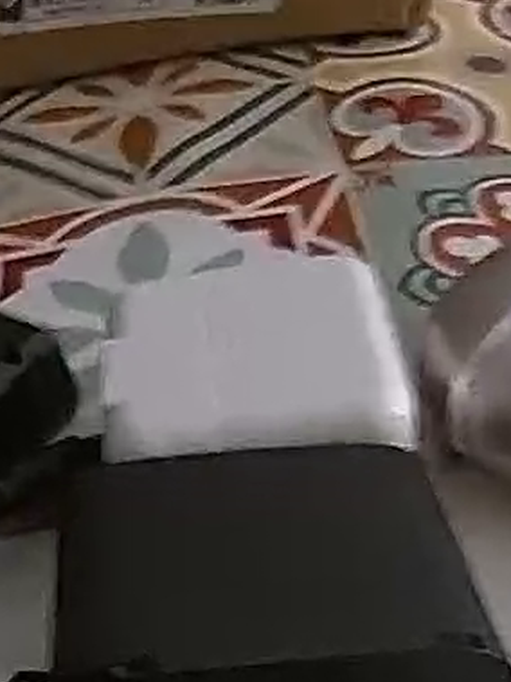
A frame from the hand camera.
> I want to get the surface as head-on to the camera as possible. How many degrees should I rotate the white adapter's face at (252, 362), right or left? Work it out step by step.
Normal (right, down, forward): x=-0.08, y=-0.76, z=-0.64
Result: Turn it 7 degrees right
